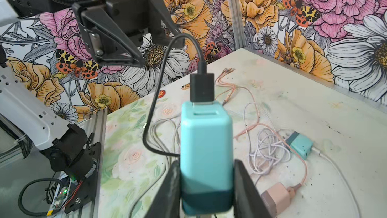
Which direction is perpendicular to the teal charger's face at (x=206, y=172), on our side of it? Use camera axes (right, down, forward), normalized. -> (-0.01, 0.17, -0.99)
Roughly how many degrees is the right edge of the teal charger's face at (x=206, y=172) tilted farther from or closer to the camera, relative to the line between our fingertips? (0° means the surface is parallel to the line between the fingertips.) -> Farther by 4 degrees.
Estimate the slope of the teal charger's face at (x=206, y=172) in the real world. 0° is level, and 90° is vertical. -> 61 degrees.
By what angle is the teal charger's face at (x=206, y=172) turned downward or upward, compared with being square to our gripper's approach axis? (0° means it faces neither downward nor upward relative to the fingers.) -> Up by 29 degrees.
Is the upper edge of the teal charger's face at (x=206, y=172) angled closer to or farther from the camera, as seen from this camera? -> Closer.
